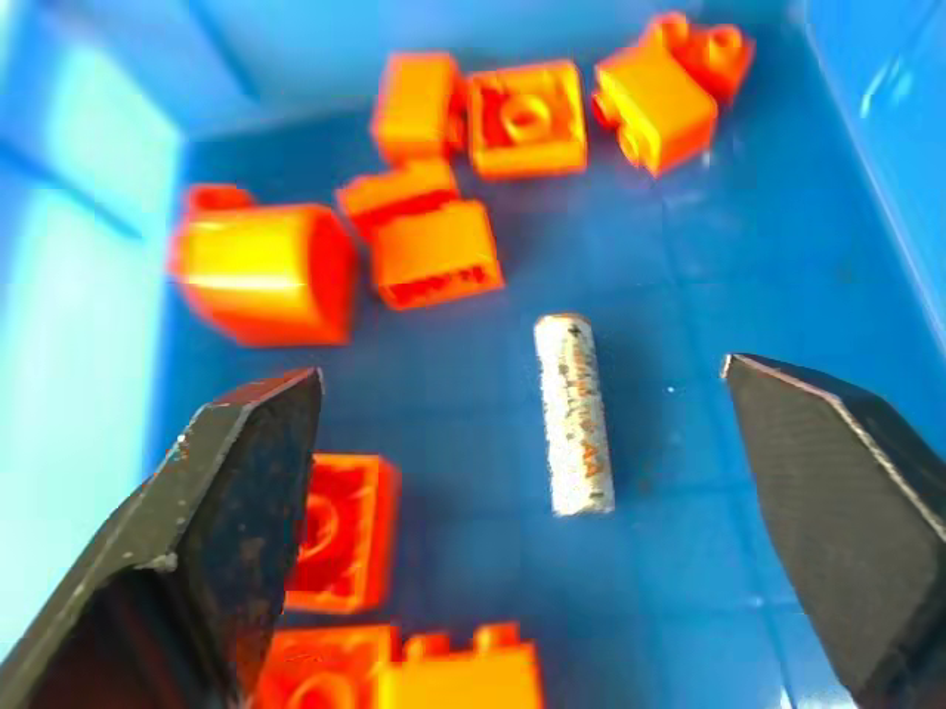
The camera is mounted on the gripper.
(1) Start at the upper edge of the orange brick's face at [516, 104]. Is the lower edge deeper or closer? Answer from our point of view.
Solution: Closer.
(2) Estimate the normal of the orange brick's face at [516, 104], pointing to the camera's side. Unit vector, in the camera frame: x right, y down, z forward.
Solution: x=-0.15, y=-0.10, z=-0.98
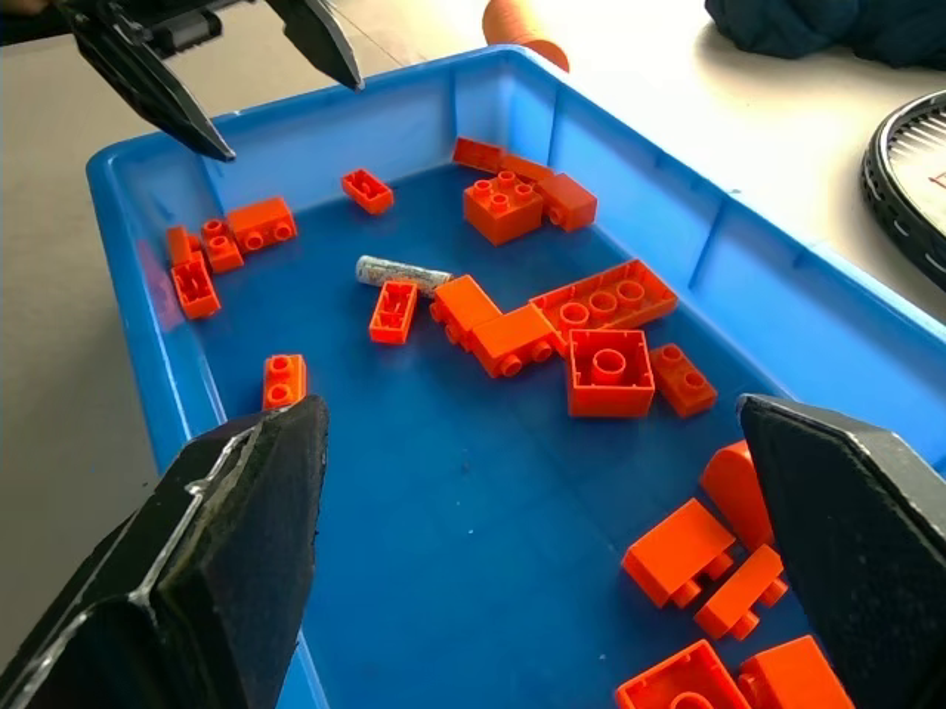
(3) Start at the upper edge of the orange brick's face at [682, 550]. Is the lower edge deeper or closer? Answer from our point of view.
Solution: Closer.
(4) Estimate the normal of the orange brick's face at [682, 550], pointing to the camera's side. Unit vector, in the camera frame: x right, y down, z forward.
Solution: x=-0.03, y=-0.64, z=-0.77
